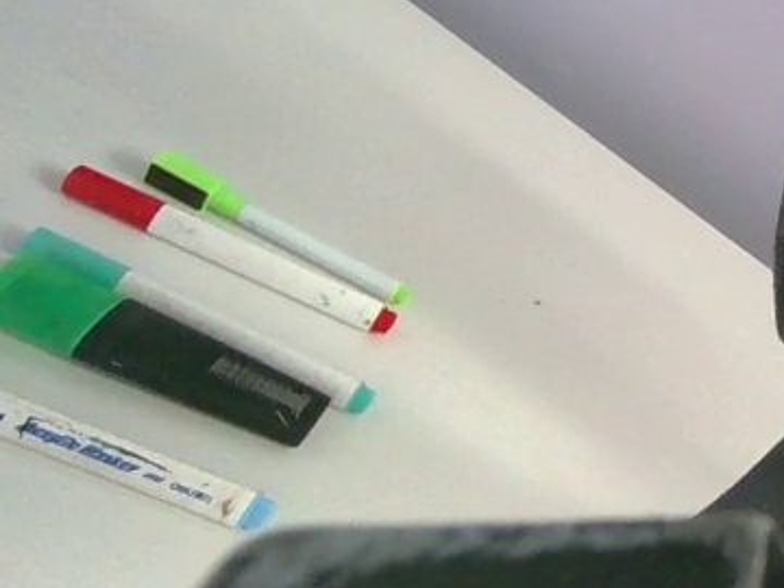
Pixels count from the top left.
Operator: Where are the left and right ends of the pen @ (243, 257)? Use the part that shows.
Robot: (66, 176) and (391, 326)
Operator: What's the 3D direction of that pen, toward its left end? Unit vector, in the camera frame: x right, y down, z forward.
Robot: [-0.87, -0.48, 0.02]
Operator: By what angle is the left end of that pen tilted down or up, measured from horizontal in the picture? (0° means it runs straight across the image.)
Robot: 25° up
